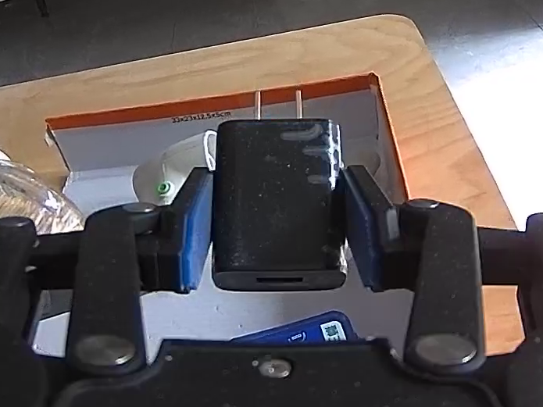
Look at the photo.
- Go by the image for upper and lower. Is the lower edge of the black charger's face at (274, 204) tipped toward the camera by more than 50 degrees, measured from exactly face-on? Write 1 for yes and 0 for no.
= 0
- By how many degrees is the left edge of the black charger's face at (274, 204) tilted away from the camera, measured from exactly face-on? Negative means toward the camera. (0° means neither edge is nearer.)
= 3
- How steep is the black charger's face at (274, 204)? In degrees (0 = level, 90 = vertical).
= 18 degrees.
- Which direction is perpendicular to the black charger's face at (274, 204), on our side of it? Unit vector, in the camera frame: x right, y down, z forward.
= [-0.06, -0.43, -0.90]
